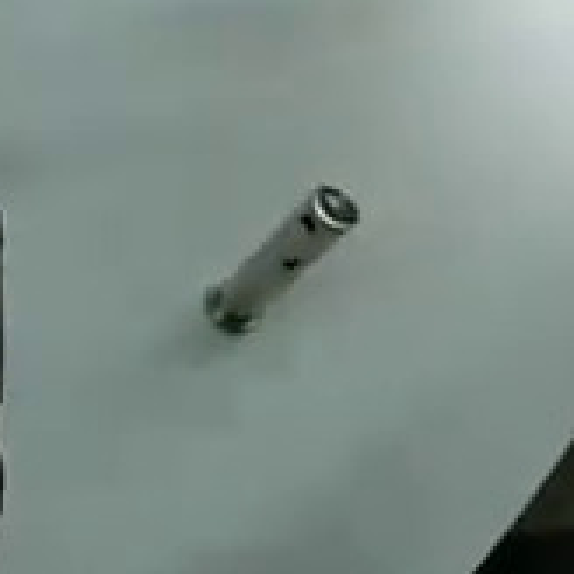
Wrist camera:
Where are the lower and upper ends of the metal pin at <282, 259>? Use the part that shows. <218, 322> and <344, 193>
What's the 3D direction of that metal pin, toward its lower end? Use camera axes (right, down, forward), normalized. [-0.45, 0.46, 0.76]
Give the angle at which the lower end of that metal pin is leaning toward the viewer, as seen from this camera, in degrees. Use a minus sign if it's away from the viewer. -49
